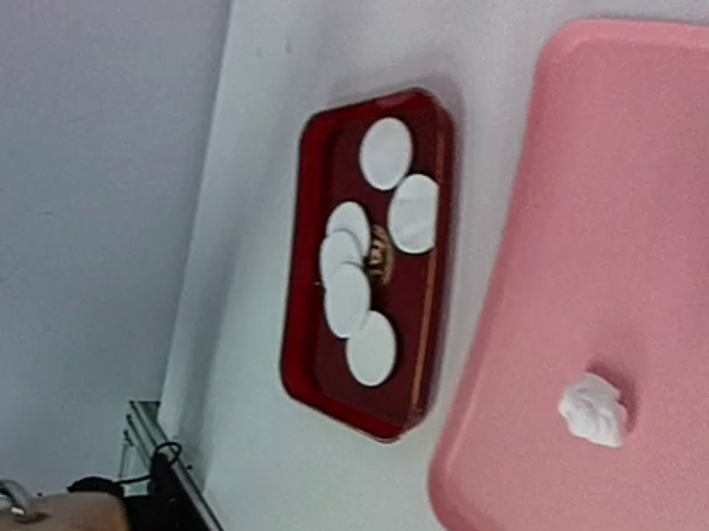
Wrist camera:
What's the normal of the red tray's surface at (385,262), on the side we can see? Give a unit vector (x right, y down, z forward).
x=-0.77, y=-0.09, z=-0.63

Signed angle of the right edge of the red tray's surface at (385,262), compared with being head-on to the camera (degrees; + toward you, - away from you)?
48

